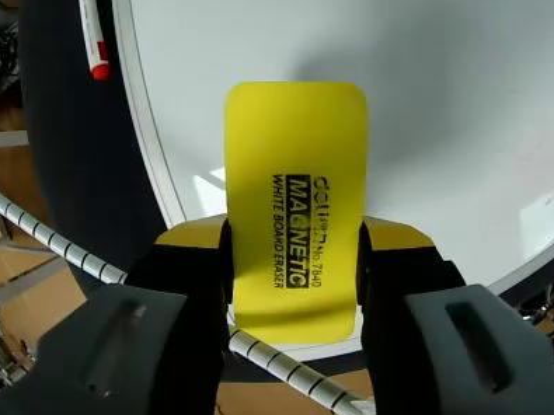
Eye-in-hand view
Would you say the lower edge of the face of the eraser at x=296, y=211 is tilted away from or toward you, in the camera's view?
Away.

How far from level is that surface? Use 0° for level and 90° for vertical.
8 deg.

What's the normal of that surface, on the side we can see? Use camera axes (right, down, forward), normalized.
[-0.05, 0.23, -0.97]

